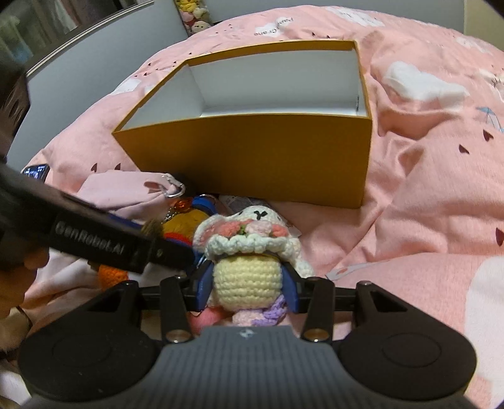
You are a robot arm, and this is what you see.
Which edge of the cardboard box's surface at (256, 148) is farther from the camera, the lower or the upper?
Lower.
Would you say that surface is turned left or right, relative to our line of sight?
Left.
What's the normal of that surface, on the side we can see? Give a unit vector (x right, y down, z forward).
(-0.30, 0.81, -0.50)
